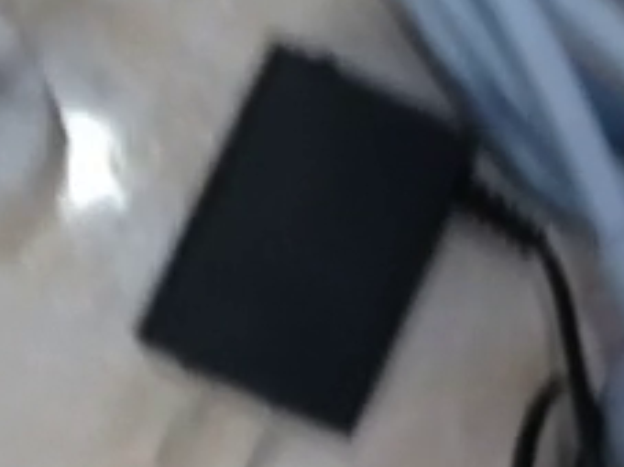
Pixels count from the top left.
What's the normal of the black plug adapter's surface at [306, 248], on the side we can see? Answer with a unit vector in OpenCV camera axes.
(0.14, -0.10, -0.99)
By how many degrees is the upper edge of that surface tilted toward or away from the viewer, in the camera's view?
5 deg away
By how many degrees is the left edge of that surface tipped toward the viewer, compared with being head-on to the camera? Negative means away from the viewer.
8
